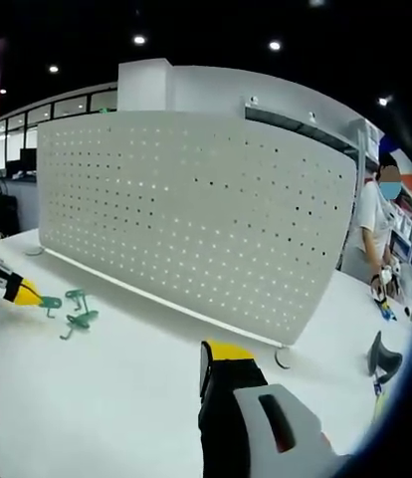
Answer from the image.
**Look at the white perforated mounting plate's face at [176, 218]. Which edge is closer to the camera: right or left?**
The right edge

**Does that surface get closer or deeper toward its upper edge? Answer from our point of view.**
Closer

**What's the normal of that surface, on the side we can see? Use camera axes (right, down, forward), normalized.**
x=-0.17, y=0.27, z=-0.95

